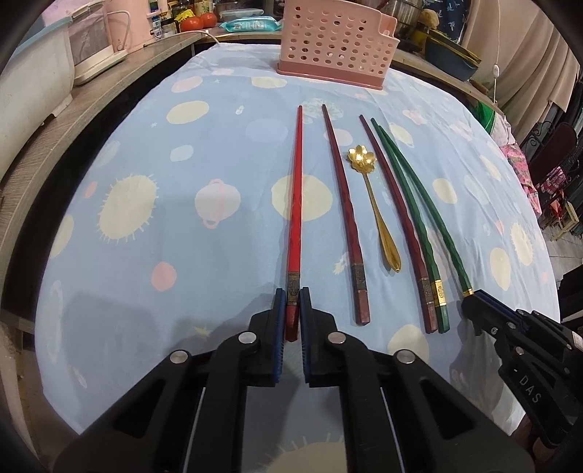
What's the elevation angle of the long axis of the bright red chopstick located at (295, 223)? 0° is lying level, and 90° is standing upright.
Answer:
1 degree.
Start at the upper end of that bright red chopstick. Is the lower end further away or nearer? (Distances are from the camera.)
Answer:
Nearer.
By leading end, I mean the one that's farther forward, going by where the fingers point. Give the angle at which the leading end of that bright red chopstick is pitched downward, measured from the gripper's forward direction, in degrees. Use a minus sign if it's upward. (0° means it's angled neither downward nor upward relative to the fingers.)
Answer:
-45
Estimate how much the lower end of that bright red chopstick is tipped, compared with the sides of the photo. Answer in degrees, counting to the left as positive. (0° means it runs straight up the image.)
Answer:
2
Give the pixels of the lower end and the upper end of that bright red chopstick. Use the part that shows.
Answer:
(290, 341) and (299, 105)
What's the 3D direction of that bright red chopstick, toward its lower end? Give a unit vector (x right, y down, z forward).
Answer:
[-0.04, 0.87, -0.49]
